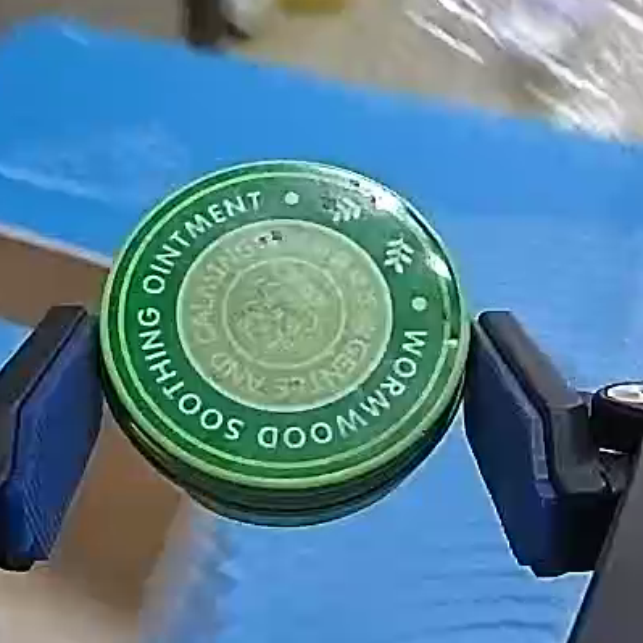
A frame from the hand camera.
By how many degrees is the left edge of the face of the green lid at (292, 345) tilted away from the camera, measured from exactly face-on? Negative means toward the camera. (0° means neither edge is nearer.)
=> 4
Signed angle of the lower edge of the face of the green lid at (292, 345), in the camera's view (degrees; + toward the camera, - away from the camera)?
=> 23
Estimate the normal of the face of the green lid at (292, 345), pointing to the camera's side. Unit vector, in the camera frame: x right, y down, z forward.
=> [-0.04, -0.42, -0.91]
